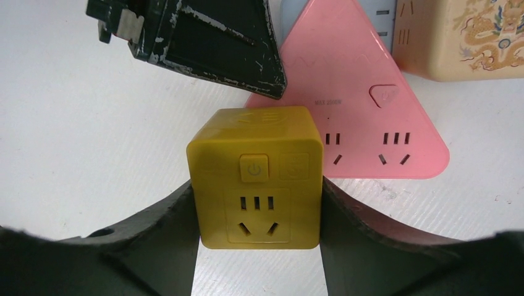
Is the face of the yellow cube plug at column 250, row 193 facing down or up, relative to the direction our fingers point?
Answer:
up
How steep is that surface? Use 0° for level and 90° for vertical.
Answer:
16 degrees
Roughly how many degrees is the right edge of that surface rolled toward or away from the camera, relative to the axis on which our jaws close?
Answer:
3 degrees toward the camera
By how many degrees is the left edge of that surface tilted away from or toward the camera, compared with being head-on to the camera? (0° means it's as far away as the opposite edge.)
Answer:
6 degrees away from the camera
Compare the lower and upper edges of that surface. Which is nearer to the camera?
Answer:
the upper edge
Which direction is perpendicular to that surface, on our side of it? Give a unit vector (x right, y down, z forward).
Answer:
(-0.05, 0.36, -0.93)
